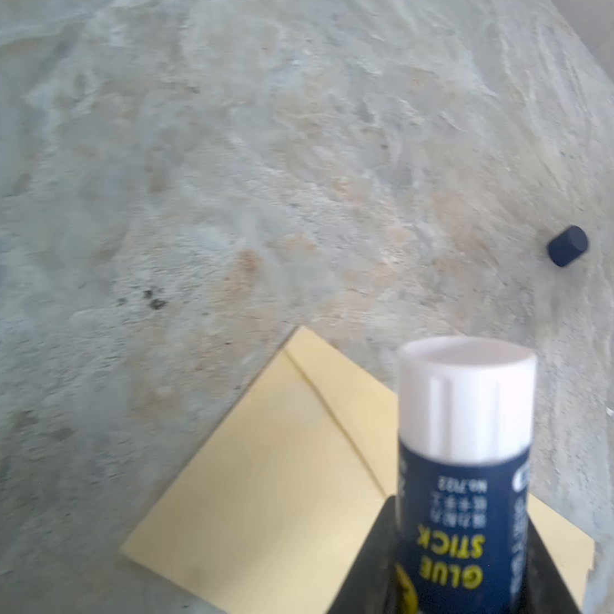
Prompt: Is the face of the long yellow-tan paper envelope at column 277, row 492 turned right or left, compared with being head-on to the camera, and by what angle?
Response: 3° right

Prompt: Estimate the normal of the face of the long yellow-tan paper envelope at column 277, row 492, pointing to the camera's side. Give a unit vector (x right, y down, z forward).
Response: [0.11, -0.38, -0.92]

